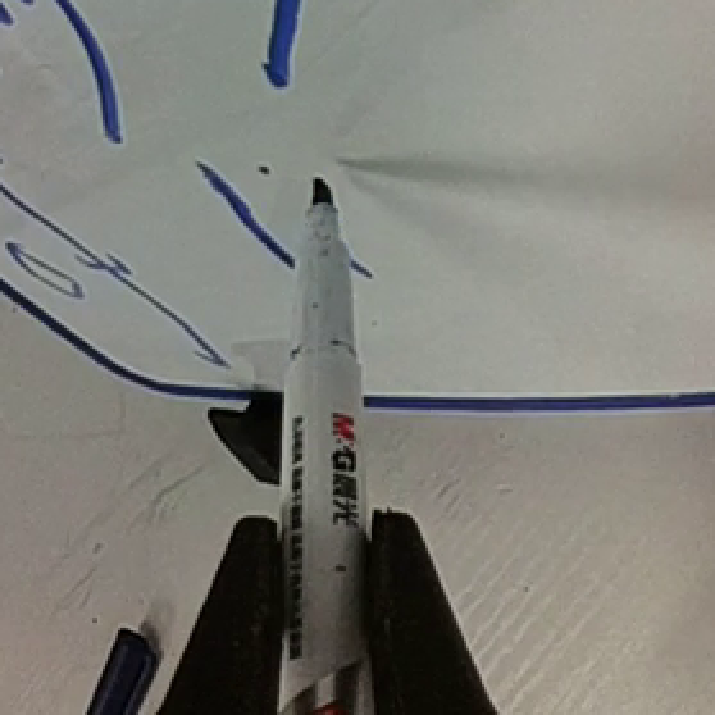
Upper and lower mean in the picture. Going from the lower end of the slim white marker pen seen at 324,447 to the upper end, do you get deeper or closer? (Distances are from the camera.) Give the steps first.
Ends: upper 326,180; lower 322,714
Axis, lower to upper (right, down, forward): x=-0.02, y=-0.75, z=0.66
Result: deeper
